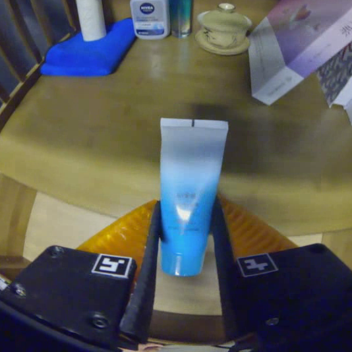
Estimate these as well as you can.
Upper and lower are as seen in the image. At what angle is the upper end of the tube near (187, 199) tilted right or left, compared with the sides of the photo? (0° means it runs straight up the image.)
6 degrees right
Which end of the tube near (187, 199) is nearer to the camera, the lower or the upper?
upper
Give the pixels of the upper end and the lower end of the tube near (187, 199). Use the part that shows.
(194, 119) and (179, 275)
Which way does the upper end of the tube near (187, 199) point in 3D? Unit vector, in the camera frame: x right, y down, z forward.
(0.08, -0.98, -0.19)
